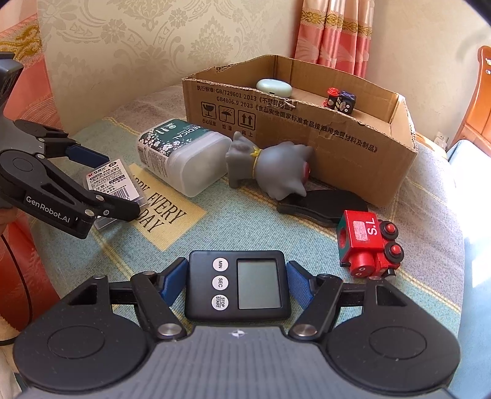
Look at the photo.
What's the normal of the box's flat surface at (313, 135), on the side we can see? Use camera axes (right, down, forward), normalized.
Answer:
(-0.51, 0.60, -0.61)
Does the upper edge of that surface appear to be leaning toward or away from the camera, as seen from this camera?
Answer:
toward
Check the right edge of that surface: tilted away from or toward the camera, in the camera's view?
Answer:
toward
